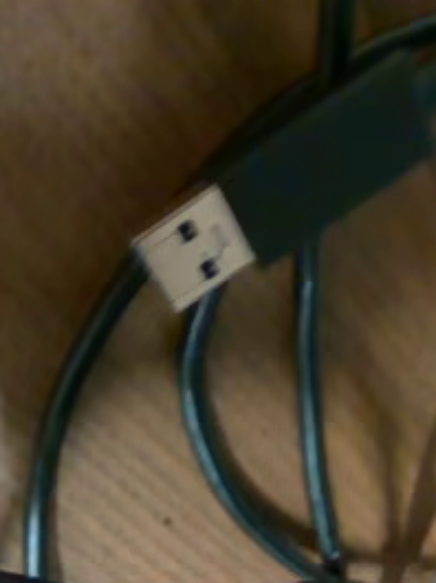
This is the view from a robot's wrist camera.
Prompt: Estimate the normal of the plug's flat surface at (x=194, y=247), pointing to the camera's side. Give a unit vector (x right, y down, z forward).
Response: (-0.04, 0.43, -0.90)

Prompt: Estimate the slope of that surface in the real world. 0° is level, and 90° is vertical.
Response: 24°

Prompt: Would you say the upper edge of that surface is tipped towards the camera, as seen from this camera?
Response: yes

